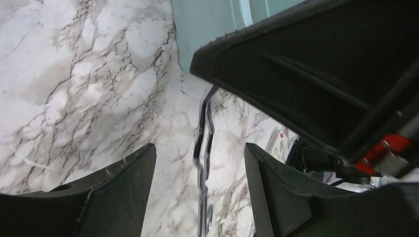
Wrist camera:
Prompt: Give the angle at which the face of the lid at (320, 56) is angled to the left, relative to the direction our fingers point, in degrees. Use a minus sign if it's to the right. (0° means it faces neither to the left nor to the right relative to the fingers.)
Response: 23

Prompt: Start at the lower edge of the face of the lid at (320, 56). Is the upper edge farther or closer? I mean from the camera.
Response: closer

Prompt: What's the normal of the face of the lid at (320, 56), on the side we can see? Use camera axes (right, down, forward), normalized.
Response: [-0.37, 0.44, -0.82]

